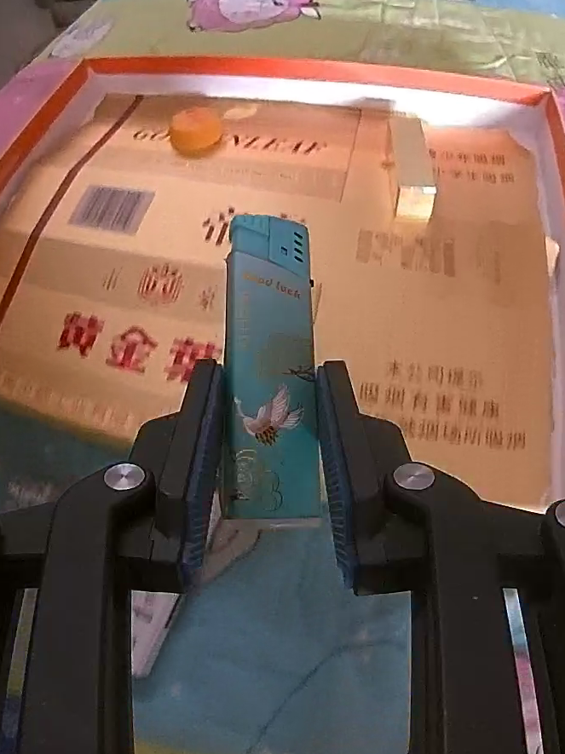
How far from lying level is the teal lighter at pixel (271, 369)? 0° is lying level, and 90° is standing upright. 5 deg.
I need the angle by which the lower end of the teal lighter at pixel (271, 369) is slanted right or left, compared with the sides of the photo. 0 deg.
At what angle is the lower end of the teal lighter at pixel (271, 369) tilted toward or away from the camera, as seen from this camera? 24 deg toward.
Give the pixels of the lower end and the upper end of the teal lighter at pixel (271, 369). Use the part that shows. (272, 522) and (270, 215)
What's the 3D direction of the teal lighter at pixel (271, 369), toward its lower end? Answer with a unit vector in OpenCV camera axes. x=0.02, y=0.93, z=-0.36
